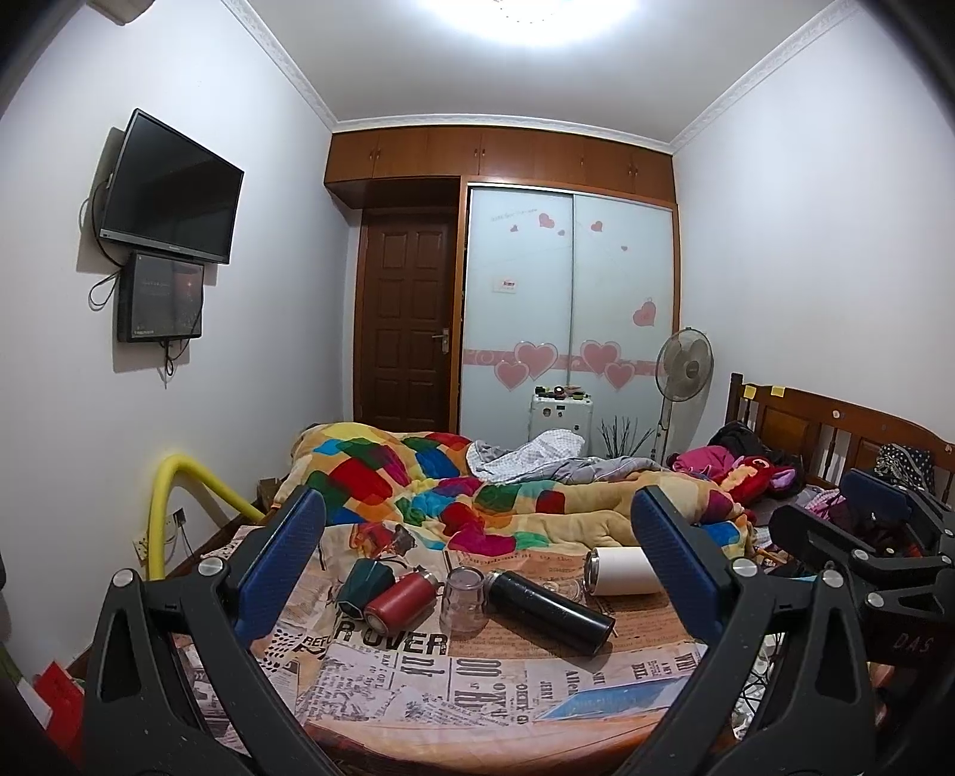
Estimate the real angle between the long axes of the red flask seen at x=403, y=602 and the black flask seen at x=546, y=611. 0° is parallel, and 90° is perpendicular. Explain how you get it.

Ends: right x=433, y=573; left x=373, y=629
Axis, left to right (right, down, forward): (0.47, -0.20, 0.86)
Other ends: right x=607, y=642; left x=486, y=577
Other axis, left to right: (0.72, 0.18, -0.67)
Result: 74°

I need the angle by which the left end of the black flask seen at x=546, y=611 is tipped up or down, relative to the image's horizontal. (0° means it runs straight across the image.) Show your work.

Ends: left x=486, y=577; right x=607, y=642
Result: up by 28°

